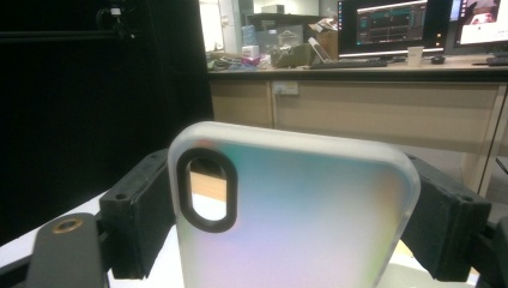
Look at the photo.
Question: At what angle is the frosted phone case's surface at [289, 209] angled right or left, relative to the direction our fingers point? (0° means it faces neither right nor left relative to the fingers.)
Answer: left by 8 degrees

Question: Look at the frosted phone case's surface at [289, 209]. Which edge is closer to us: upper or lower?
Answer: upper

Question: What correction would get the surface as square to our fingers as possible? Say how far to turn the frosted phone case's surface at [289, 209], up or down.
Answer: turn it up by 5 degrees

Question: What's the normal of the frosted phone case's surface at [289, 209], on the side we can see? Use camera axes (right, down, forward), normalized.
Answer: (-0.13, 0.39, -0.91)

